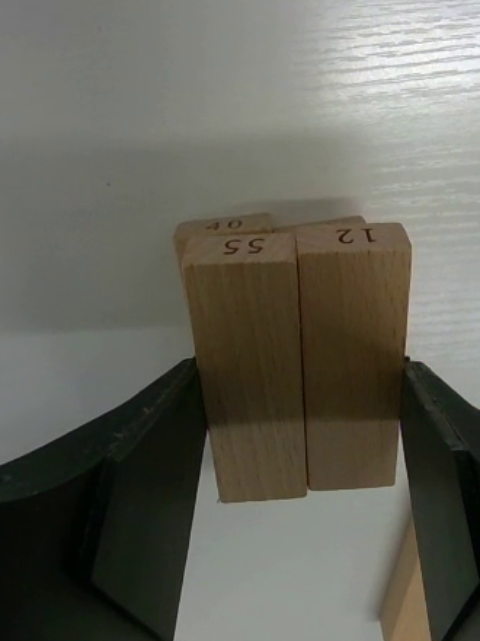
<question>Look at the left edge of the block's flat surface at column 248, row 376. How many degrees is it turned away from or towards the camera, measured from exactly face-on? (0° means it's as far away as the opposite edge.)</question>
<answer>5° away from the camera.</answer>
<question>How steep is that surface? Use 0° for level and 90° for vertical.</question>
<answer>5°.</answer>
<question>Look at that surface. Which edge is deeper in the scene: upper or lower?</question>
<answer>The lower edge.</answer>
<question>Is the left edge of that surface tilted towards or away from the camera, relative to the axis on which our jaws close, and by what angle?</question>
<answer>2° towards the camera.</answer>
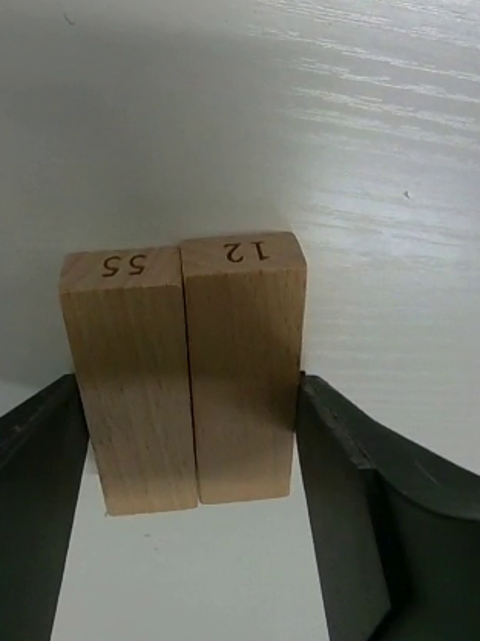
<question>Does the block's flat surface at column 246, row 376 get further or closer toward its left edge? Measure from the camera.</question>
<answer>Closer.</answer>
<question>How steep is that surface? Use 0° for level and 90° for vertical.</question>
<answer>1°.</answer>
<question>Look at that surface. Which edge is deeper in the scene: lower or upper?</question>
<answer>The lower edge.</answer>
